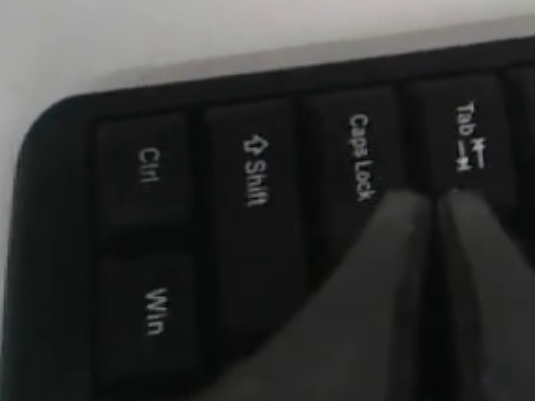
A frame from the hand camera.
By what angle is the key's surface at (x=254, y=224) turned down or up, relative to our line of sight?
Up by 6°.
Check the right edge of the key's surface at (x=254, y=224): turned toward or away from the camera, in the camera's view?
Toward.
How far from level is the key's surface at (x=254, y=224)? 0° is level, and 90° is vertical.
2°.
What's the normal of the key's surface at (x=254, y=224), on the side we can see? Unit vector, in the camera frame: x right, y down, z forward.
x=-0.17, y=-0.12, z=-0.98
